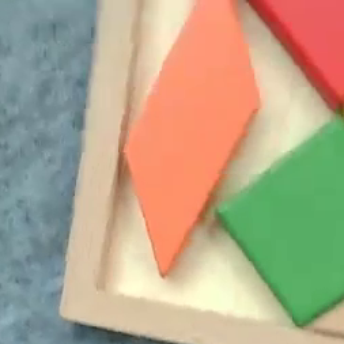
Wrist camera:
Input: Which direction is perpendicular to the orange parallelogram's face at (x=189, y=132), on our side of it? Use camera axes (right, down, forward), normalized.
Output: x=-0.14, y=-0.15, z=-0.98
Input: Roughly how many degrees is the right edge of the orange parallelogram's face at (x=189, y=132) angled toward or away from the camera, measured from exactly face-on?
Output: 7 degrees toward the camera
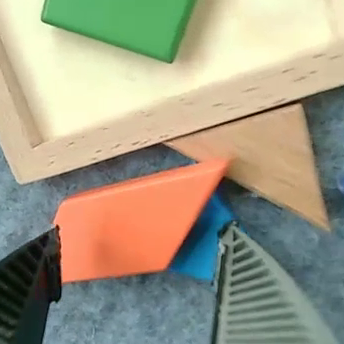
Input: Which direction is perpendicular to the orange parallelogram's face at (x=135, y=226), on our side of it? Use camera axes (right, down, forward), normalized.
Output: x=-0.31, y=0.16, z=-0.94
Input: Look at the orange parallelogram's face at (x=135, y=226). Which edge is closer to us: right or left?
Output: the right edge
